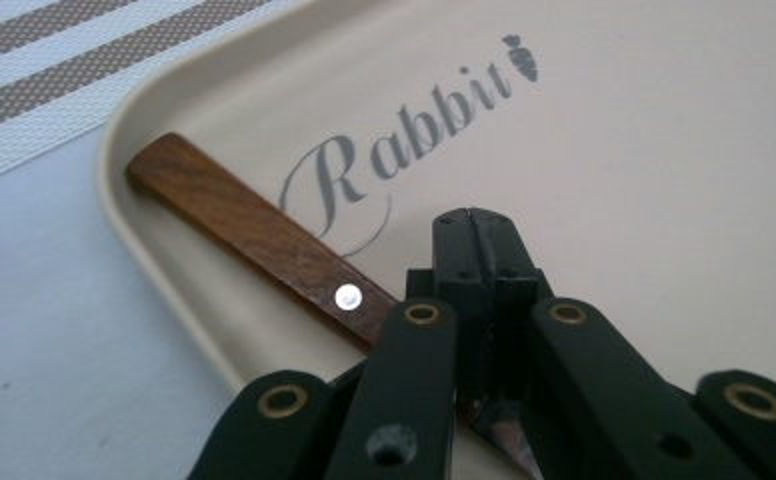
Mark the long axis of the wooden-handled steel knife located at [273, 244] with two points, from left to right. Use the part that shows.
[142, 148] and [385, 326]
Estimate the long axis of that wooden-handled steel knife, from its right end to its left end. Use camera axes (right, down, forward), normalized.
(-0.80, -0.60, 0.02)
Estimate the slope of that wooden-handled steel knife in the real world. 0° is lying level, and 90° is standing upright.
10 degrees
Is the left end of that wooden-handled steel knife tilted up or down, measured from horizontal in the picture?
Up
